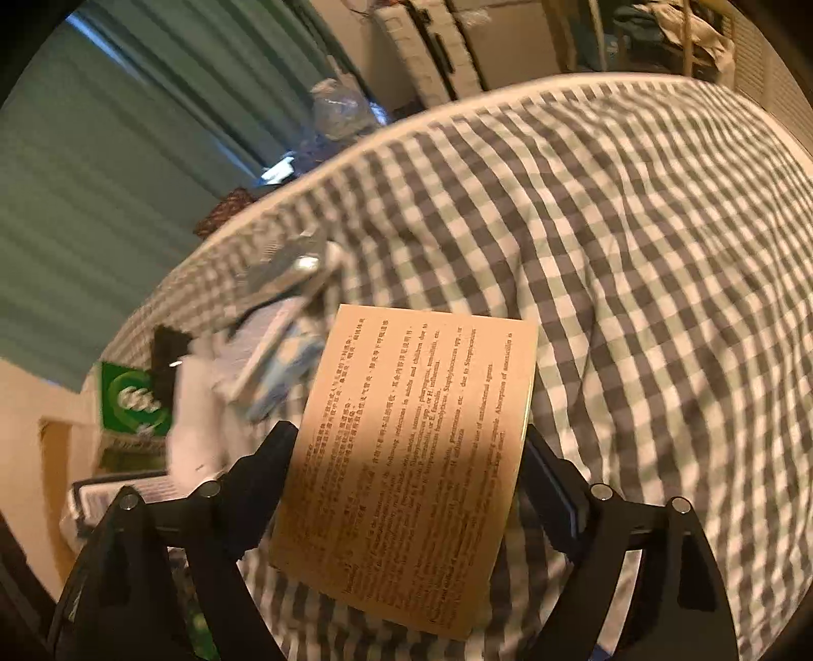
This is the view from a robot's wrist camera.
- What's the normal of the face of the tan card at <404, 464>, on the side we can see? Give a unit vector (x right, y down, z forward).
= (-0.18, -0.35, -0.92)
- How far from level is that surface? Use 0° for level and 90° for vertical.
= 12°.
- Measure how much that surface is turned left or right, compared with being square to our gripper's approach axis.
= 13° left.
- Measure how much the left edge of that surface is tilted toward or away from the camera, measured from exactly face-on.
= 11° away from the camera.
